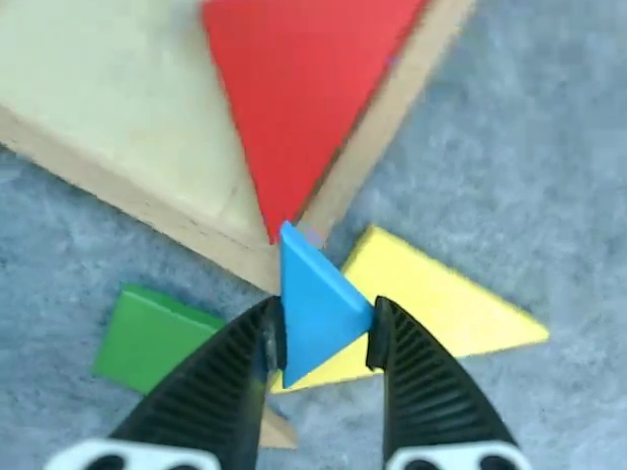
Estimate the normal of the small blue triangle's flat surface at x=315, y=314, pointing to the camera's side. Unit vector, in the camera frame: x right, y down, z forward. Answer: x=-0.16, y=0.33, z=-0.93
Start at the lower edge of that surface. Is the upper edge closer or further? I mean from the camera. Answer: closer
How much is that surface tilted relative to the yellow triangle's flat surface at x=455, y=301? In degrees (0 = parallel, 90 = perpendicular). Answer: 5°
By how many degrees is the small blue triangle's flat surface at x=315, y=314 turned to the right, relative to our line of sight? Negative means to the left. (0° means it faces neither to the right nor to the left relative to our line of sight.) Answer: -10
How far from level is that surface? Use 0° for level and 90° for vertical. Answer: 6°
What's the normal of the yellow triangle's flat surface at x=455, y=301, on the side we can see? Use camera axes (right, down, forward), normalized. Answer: x=-0.07, y=0.29, z=-0.95
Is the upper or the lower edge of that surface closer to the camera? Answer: upper
